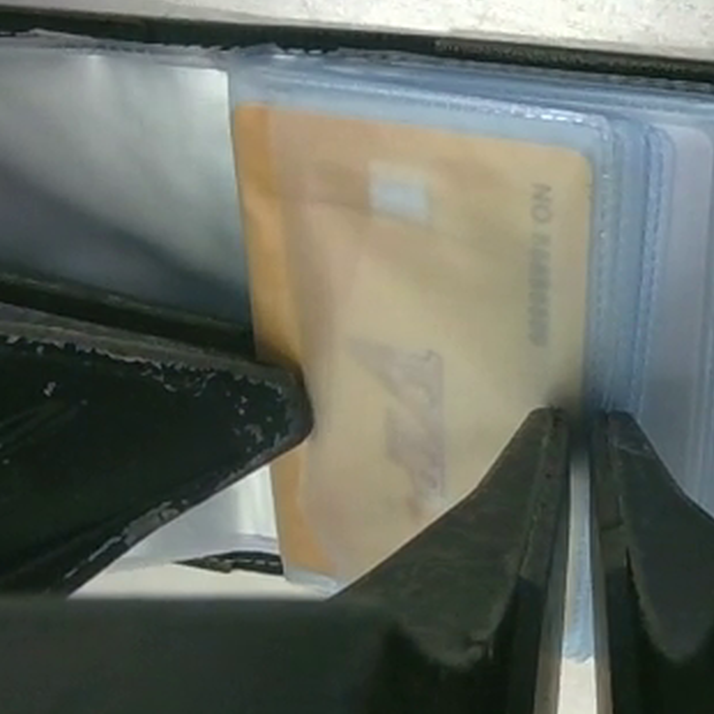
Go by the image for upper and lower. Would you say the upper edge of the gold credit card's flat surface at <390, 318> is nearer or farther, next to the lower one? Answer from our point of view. nearer
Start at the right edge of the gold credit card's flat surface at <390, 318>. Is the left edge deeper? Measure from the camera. yes
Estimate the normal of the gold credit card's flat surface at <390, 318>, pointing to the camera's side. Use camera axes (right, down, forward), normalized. x=-0.46, y=0.44, z=-0.77
